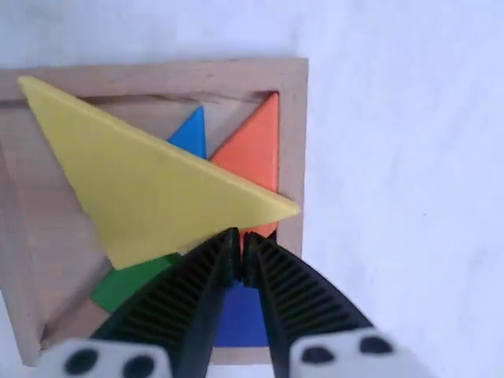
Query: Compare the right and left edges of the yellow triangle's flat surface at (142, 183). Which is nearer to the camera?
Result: The right edge.
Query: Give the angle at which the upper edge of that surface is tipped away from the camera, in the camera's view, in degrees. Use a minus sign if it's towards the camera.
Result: -23
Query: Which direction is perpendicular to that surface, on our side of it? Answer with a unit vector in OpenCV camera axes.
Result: x=-0.14, y=0.37, z=-0.92
